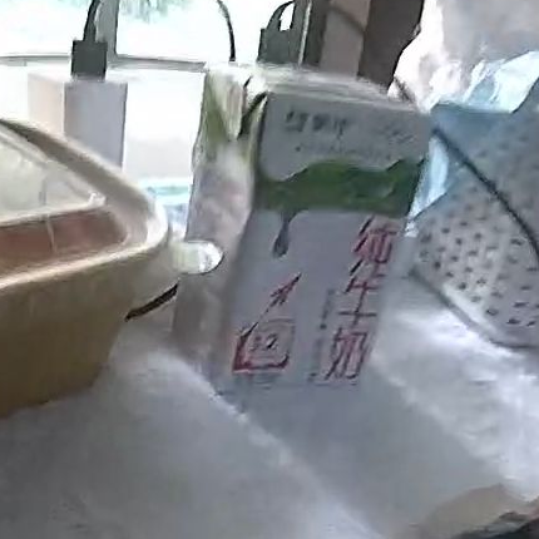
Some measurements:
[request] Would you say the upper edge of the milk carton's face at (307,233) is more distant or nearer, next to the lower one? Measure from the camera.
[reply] Nearer.
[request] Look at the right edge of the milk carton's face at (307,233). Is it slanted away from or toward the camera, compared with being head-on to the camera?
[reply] Away from the camera.
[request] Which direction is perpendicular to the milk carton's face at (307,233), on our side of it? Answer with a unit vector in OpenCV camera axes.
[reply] [0.44, 0.43, -0.79]
